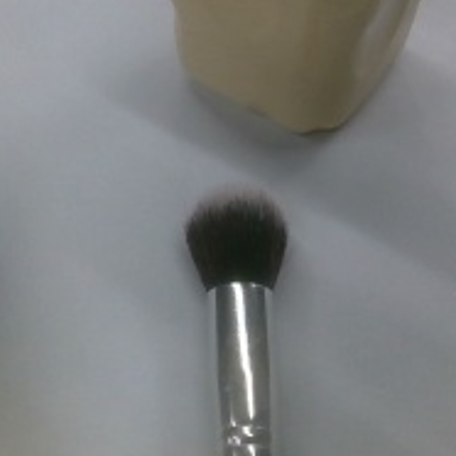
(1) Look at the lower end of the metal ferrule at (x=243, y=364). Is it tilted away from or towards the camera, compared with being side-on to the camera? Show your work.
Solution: Ends: lower (x=248, y=455); upper (x=238, y=283)
Axis, upper to lower (right, down, forward): x=0.04, y=0.90, z=-0.44
Result: towards
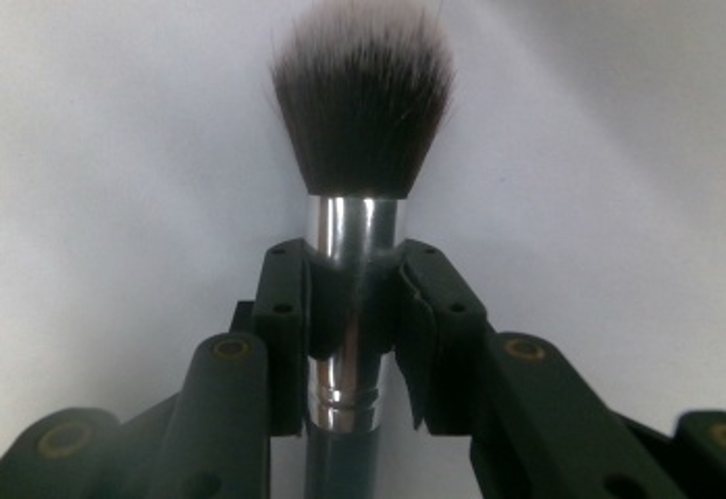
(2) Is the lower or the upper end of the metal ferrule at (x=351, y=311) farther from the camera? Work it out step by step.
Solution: Ends: upper (x=357, y=197); lower (x=344, y=432)
Axis, lower to upper (right, down, forward): x=0.05, y=-0.98, z=-0.20
Result: lower
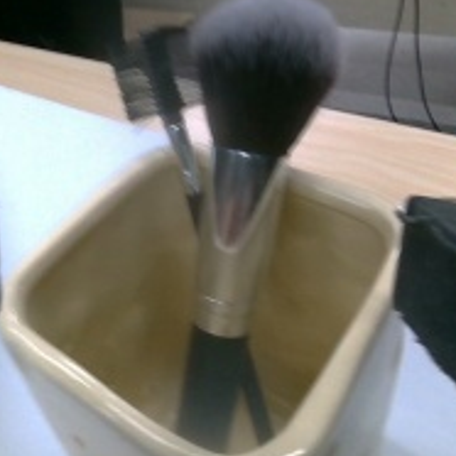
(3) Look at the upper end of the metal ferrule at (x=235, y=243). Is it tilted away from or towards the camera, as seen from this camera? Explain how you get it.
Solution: Ends: upper (x=253, y=153); lower (x=216, y=335)
Axis, lower to upper (right, down, forward): x=0.18, y=-0.93, z=-0.32
Result: towards
